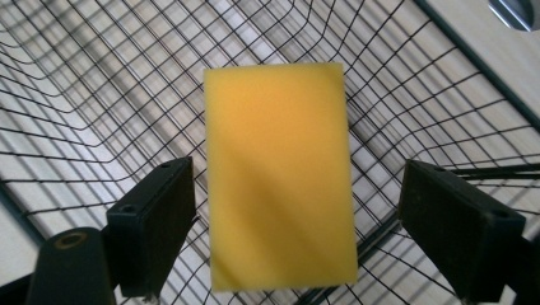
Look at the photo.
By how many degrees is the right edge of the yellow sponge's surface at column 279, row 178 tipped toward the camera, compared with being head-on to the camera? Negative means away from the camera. -3
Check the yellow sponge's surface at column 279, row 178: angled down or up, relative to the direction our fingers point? Up
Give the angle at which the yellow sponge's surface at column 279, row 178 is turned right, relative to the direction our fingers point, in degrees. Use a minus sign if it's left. 1
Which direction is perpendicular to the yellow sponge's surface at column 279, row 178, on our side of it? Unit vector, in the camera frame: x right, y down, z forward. [0.02, -0.10, -1.00]
